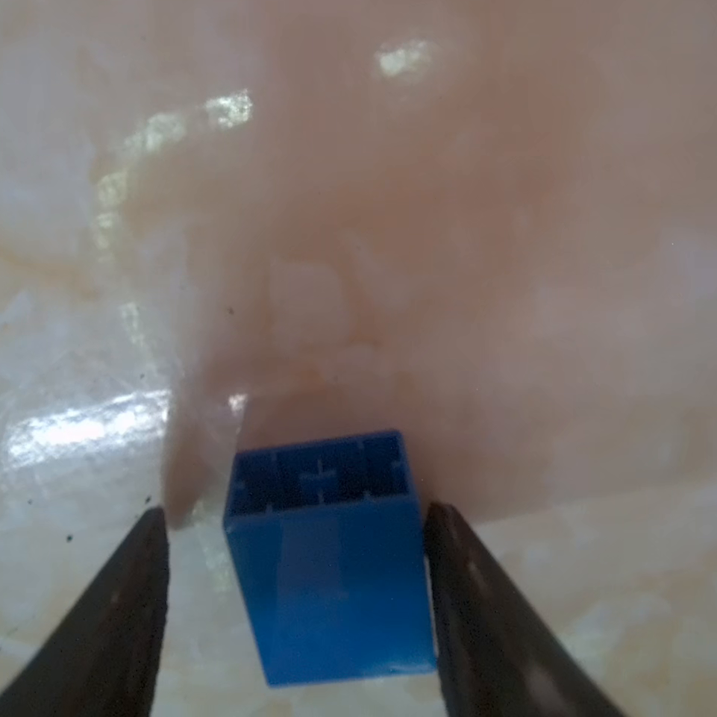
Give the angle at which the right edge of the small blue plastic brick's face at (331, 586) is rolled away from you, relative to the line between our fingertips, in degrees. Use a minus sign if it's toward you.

-1

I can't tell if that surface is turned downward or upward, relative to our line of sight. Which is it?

downward

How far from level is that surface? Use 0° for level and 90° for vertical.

5 degrees

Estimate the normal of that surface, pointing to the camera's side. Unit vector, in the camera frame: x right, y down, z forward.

[0.10, 0.45, -0.89]

